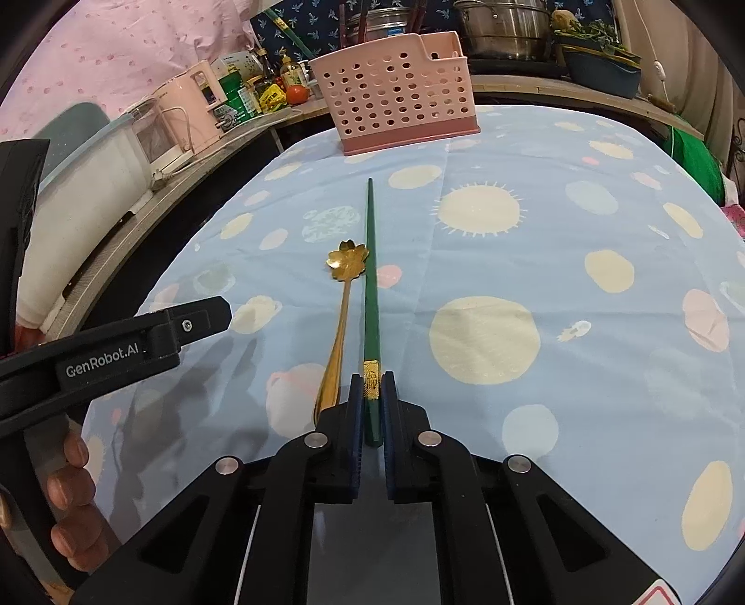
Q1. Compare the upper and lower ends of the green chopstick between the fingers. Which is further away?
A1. upper

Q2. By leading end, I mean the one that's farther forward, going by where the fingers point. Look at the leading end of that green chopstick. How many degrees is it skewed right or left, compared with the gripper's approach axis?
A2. 1 deg left

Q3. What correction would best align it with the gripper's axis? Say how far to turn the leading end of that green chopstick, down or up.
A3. turn it 34 deg down

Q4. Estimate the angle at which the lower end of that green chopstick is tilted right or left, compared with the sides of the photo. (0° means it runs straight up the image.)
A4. 1 deg right

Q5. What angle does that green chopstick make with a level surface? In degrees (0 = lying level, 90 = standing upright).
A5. 1 deg

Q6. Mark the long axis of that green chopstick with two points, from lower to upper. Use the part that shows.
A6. x=373, y=447 and x=370, y=178

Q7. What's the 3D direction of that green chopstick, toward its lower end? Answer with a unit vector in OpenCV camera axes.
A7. x=0.01, y=0.73, z=-0.68

